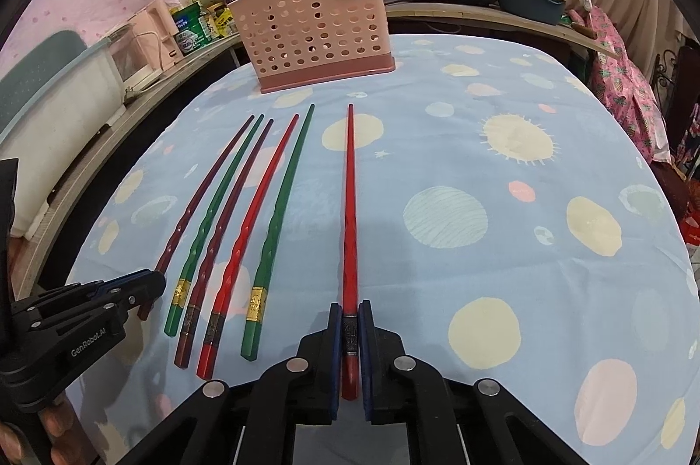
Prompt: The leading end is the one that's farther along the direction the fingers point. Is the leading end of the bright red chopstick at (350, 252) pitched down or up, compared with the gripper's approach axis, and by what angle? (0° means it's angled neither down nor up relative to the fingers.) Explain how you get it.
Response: Ends: upper (350, 104); lower (349, 400)
Axis, lower to upper (right, down, forward): (0.00, -0.79, 0.61)
Fingers: (0.00, -0.21, 0.98)
Result: 40 deg up.

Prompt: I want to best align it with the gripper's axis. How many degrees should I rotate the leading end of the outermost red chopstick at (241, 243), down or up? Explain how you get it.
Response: Ends: upper (297, 114); lower (203, 379)
Axis, lower to upper (right, down, forward): (0.11, -0.82, 0.56)
Fingers: (0.00, -0.21, 0.98)
Result: Turn it 43 deg down.

